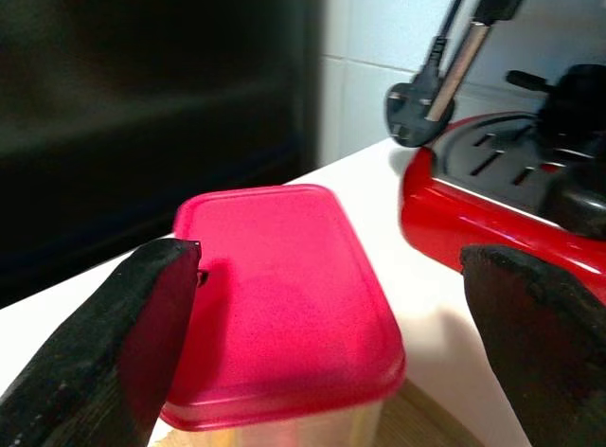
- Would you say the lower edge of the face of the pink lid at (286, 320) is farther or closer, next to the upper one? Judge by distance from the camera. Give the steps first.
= Normal (right, down, forward): [-0.02, -0.81, -0.58]
Result: Closer
